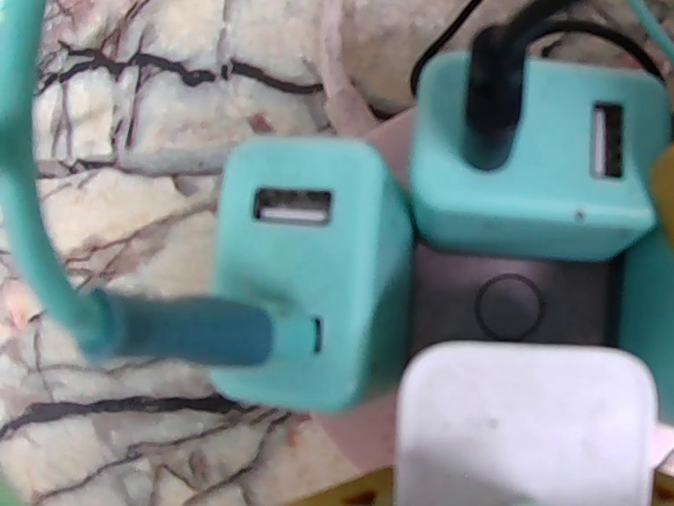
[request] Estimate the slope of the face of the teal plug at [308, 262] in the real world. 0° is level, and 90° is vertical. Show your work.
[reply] Normal (right, down, forward): (-0.18, -0.11, -0.98)
Up: (-0.18, -0.13, -0.98)
Result: 1°
